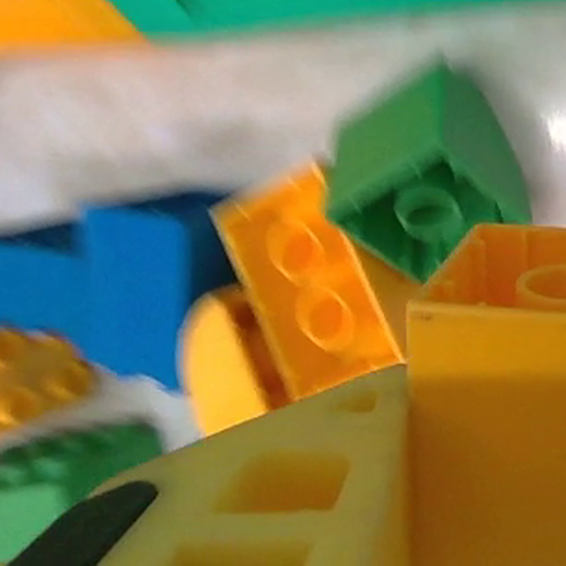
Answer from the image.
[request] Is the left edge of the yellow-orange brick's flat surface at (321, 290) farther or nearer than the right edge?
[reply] farther
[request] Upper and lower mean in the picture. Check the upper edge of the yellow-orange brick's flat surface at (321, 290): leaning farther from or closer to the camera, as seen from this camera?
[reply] closer
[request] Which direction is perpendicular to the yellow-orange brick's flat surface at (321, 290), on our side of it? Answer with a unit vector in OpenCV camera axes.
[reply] (-0.59, 0.23, -0.77)
